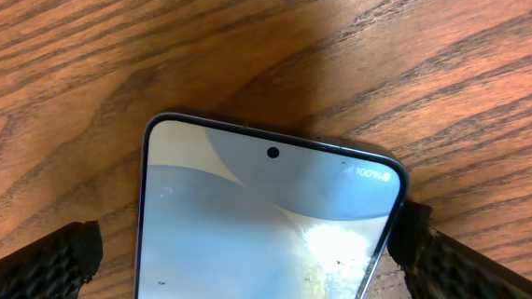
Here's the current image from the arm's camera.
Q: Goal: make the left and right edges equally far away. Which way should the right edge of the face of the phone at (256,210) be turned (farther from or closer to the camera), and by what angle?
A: turn it 4 deg farther from the camera
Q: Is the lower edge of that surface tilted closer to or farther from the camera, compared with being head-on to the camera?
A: farther
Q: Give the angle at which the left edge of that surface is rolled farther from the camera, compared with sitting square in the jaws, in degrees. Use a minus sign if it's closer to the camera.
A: 6
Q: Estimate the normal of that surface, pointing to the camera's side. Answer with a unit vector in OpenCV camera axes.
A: (-0.02, 0.38, -0.93)
